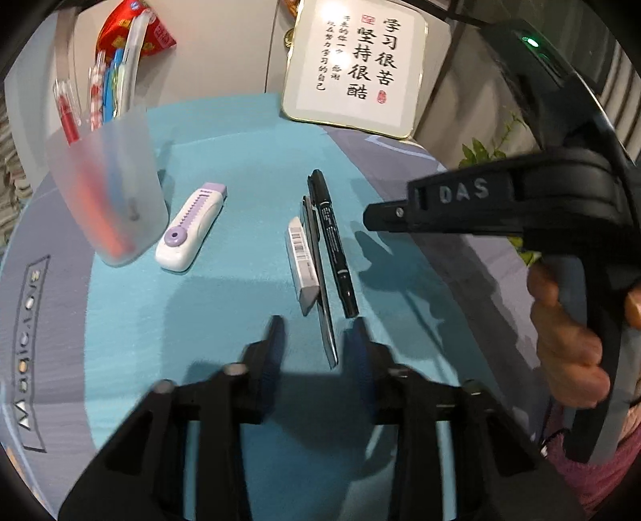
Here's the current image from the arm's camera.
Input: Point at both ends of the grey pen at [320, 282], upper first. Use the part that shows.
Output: [307, 195] and [333, 368]
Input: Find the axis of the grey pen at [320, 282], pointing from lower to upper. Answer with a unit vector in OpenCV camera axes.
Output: [-0.14, -0.85, 0.51]
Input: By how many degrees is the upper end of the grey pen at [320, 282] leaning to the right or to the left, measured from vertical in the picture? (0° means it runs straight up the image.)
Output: 9° to the left.
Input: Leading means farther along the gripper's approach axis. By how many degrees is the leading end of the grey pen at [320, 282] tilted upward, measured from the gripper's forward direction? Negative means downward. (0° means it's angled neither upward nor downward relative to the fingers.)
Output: 44
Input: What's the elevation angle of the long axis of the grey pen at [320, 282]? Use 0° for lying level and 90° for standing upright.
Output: 4°.
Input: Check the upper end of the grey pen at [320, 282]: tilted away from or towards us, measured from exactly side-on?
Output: Away from us.
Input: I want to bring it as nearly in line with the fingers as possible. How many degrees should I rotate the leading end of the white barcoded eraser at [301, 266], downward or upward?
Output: Turn it 43° downward.
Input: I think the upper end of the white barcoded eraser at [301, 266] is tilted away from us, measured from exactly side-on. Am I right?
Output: Yes.
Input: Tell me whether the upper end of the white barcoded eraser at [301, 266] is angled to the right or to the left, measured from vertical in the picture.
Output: To the left.
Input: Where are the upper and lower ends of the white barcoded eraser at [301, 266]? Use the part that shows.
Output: [292, 217] and [311, 314]
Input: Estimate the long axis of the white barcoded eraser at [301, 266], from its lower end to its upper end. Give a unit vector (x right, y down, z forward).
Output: [-0.20, -0.83, 0.52]
